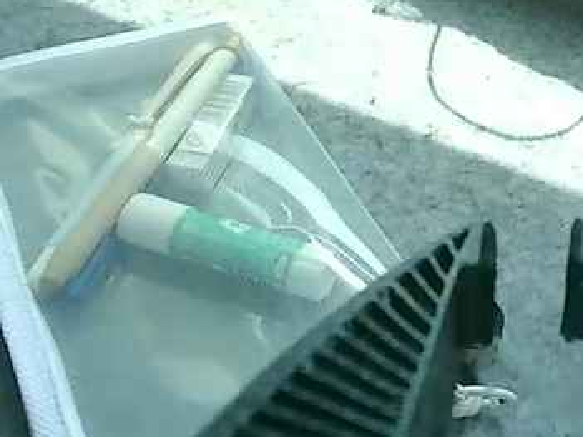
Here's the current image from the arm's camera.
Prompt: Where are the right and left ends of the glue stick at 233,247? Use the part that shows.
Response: 336,276 and 120,214

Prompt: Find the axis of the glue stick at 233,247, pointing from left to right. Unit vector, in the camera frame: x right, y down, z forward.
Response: (0.92, 0.30, -0.24)

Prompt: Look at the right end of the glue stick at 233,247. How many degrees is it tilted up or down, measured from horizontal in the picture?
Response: Down by 16 degrees.

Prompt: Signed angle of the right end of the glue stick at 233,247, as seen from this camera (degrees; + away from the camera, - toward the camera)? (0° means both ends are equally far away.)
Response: -17

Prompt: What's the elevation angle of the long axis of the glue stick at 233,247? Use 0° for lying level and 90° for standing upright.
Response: 0 degrees.

